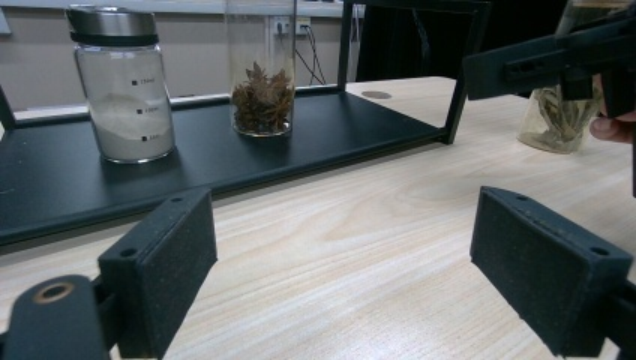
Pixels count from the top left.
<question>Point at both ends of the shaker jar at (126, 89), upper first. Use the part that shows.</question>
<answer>(110, 6) and (141, 162)</answer>
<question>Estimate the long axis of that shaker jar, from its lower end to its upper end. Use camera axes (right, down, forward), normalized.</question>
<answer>[0.06, -0.89, -0.45]</answer>
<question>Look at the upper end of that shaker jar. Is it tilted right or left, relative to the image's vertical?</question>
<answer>Left.</answer>
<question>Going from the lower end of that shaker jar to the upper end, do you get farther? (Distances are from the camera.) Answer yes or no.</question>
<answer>No.</answer>
